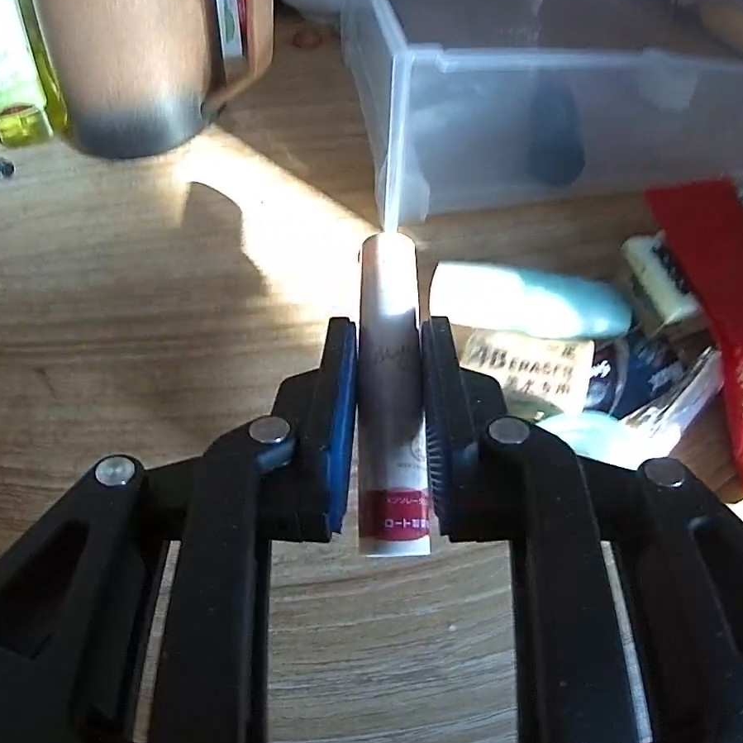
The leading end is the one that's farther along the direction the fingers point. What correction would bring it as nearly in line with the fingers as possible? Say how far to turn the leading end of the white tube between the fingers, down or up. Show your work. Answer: Ends: upper <385, 233>; lower <396, 556>
Axis, lower to upper (right, down, forward): (-0.02, -0.95, 0.31)
Fingers: (0.03, -0.55, 0.83)
Result: turn it 38° down
